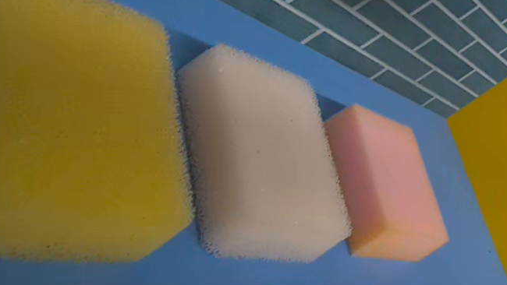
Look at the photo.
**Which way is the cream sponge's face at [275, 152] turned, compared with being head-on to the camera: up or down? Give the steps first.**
Normal (right, down, forward): [0.65, -0.50, -0.57]
Result: Up

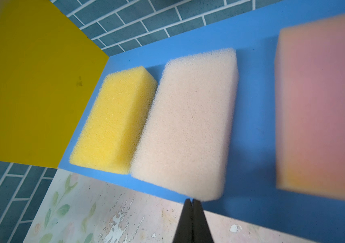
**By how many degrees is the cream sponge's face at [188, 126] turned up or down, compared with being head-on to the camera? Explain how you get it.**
Normal (right, down, forward): [-0.50, -0.40, -0.76]
Result: Up by 24 deg

